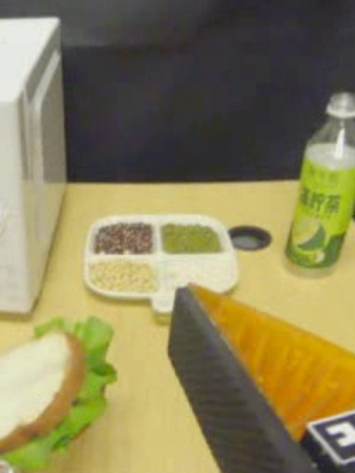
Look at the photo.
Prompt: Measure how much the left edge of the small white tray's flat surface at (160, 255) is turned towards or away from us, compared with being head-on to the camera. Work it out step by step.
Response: Normal (right, down, forward): [0.07, -0.84, -0.54]
Result: Towards by 6 degrees.

